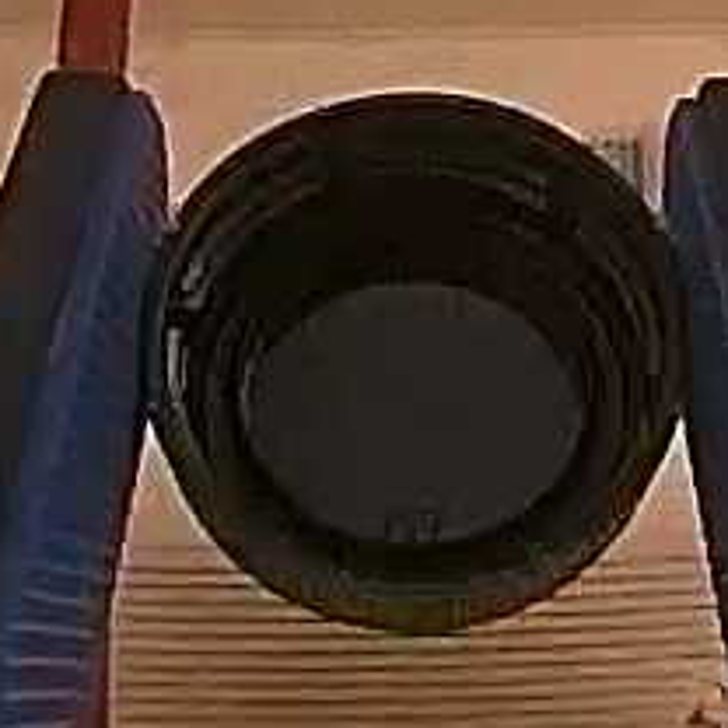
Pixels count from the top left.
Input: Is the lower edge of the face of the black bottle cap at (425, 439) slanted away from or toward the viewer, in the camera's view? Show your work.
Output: Normal (right, down, forward): [-0.04, -0.25, -0.97]
Result: toward
